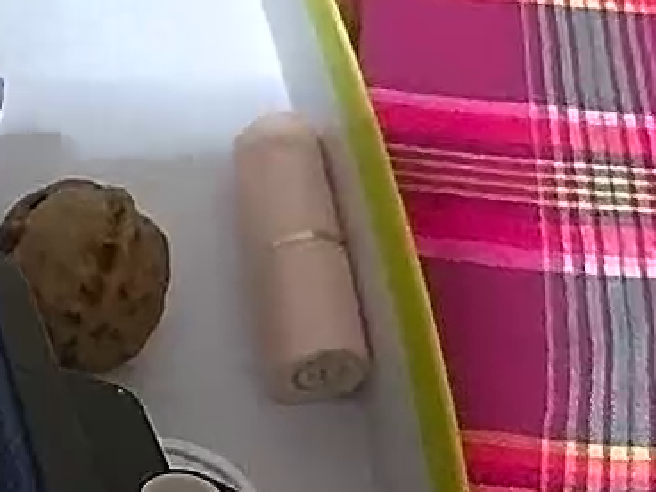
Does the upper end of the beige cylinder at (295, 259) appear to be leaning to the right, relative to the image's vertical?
No

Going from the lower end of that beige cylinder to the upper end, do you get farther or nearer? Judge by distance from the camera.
Farther

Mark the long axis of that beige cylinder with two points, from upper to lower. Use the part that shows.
(263, 116) and (322, 403)

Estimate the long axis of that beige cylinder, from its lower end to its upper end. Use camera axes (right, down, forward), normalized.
x=-0.21, y=-0.81, z=0.55

